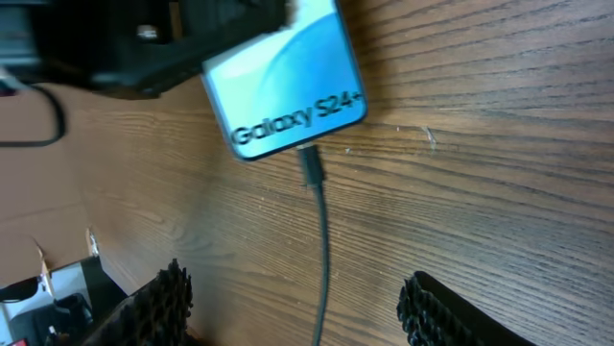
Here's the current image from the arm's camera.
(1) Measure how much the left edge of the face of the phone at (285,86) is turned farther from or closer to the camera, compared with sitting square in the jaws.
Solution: 6 deg closer
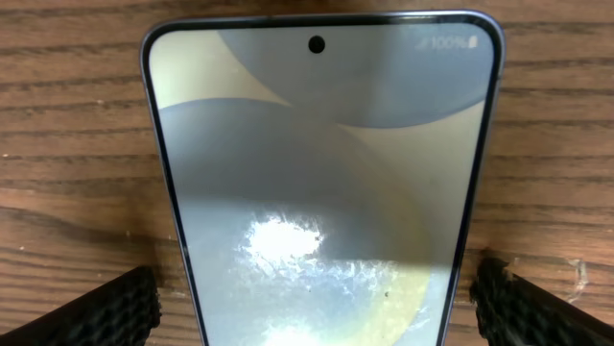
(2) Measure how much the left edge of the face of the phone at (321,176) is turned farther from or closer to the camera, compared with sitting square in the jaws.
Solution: 2 deg farther
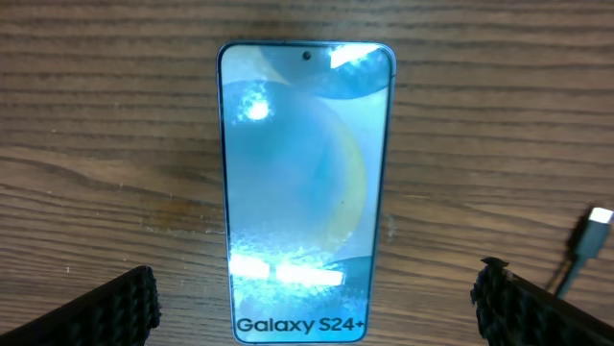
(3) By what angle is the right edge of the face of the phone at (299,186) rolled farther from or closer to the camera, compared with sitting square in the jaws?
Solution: 2 deg farther
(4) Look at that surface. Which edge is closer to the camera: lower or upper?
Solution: upper
